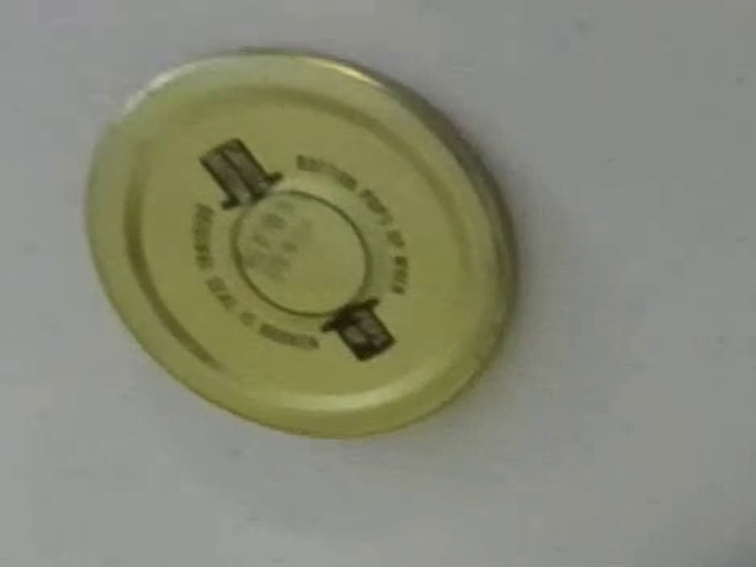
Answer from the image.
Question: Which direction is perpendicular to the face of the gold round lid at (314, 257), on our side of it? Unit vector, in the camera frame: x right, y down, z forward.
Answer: (-0.23, 0.19, -0.95)

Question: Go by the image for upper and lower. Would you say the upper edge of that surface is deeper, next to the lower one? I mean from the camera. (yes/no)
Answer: No.

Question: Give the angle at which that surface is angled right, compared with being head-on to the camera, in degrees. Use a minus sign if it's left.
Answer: -16

